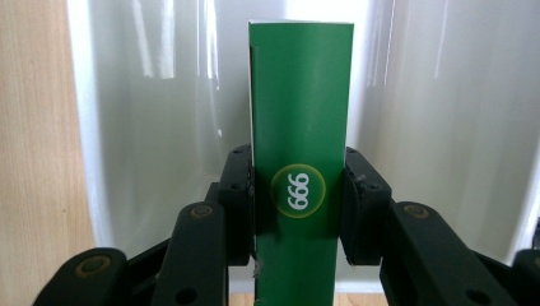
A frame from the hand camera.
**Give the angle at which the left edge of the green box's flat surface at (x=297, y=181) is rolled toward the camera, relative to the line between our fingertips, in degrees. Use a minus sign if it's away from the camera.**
1

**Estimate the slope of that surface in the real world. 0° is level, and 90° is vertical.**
1 degree

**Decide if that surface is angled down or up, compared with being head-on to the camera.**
down

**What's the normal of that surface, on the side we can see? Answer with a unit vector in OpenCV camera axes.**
x=0.02, y=0.22, z=-0.98

